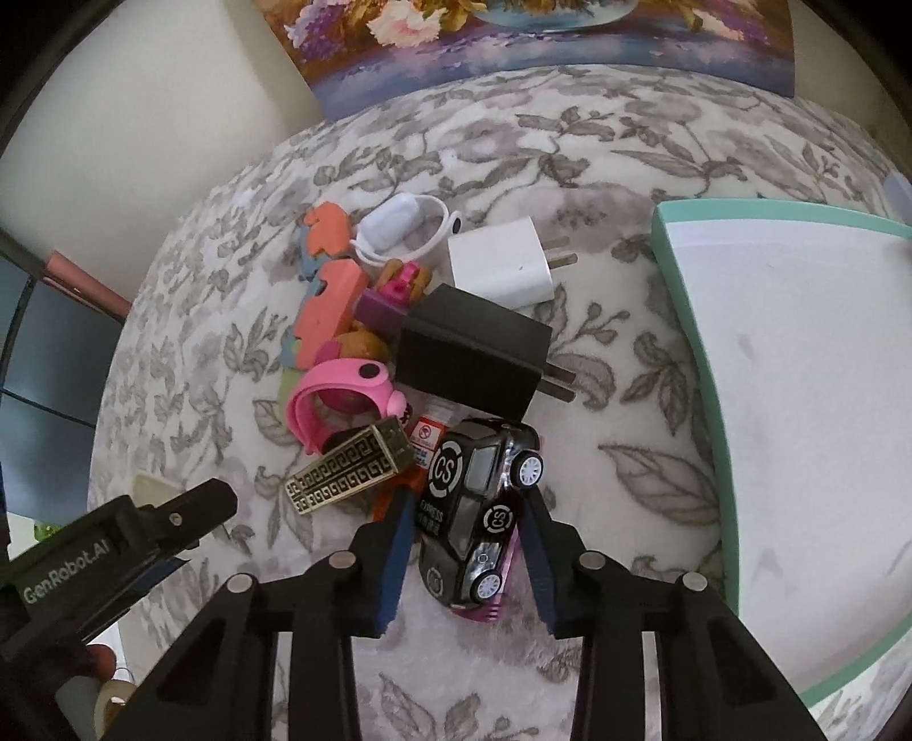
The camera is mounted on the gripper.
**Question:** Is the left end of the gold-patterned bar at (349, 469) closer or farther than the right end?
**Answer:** Farther

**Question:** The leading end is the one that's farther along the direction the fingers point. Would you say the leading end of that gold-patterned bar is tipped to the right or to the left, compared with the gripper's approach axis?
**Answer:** Left

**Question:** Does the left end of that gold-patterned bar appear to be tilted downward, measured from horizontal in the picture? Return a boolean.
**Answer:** True

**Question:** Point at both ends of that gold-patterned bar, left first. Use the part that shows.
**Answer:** (289, 500) and (408, 437)

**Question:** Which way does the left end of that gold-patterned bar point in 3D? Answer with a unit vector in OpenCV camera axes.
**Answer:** x=-0.77, y=0.47, z=0.44

